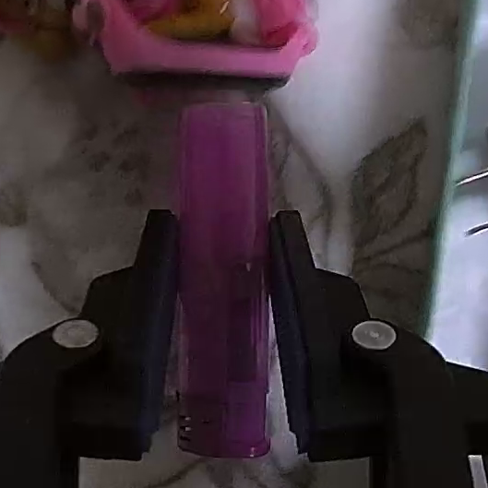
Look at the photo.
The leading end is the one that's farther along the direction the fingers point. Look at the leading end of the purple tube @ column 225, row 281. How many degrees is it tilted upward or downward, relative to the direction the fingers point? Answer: up by 68 deg
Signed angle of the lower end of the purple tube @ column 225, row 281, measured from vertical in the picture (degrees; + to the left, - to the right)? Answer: -1
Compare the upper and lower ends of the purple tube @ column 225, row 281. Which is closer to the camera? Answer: upper
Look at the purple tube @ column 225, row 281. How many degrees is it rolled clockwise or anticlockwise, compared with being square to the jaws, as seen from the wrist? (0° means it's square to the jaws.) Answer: anticlockwise by 1 deg
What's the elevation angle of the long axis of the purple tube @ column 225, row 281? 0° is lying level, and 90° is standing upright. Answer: 13 deg
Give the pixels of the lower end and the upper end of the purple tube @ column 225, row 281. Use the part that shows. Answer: column 227, row 457 and column 222, row 102
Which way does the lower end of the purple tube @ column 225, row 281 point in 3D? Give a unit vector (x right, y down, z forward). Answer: (0.02, 0.99, 0.17)
